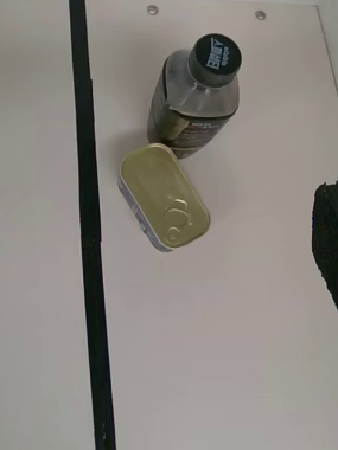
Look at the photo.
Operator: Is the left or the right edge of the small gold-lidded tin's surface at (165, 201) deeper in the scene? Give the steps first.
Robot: Normal (right, down, forward): [0.16, -0.16, -0.97]
Result: The right edge
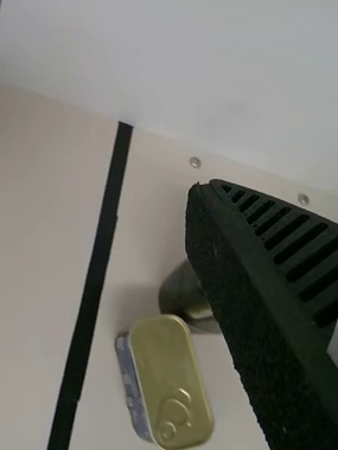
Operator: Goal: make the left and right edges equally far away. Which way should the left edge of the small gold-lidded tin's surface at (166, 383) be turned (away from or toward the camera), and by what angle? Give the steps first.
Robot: Normal (right, down, forward): [0.38, -0.30, -0.88]
Result: Turn it 22° away from the camera
